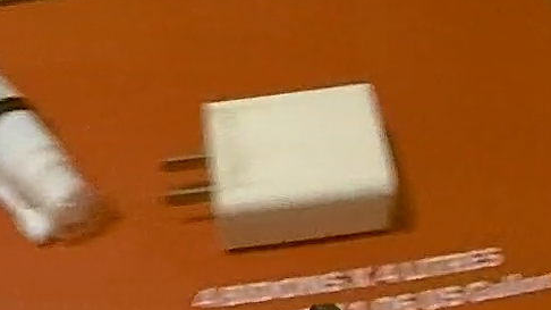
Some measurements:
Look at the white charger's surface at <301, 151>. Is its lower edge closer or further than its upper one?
closer
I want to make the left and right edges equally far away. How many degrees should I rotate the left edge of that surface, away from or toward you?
0 degrees
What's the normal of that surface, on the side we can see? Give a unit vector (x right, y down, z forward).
(-0.02, -0.57, -0.82)
